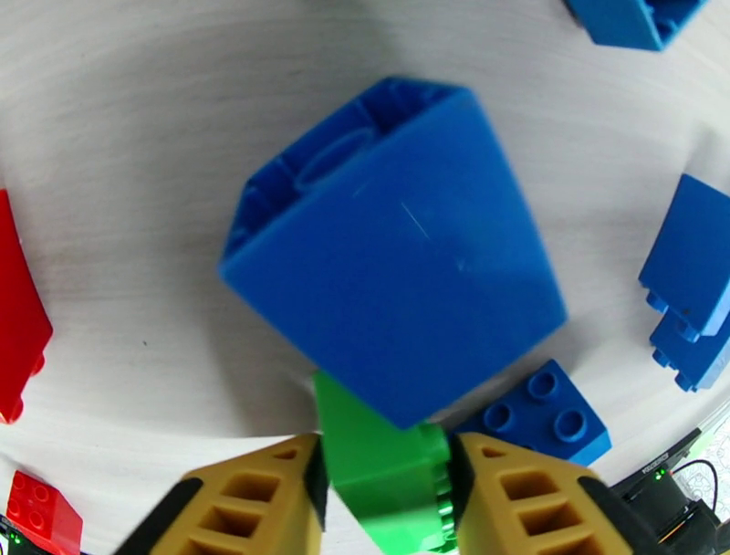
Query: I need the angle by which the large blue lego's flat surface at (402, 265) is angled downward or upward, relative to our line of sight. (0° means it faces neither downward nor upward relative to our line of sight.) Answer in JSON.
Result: {"direction": "down", "degrees": 28}
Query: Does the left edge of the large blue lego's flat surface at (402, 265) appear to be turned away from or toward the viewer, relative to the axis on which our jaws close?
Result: toward
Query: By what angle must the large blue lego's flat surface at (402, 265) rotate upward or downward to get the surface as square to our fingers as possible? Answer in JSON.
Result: {"turn": "up", "degrees": 1}
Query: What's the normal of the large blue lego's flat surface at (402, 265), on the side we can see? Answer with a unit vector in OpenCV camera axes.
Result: x=0.20, y=0.48, z=-0.85
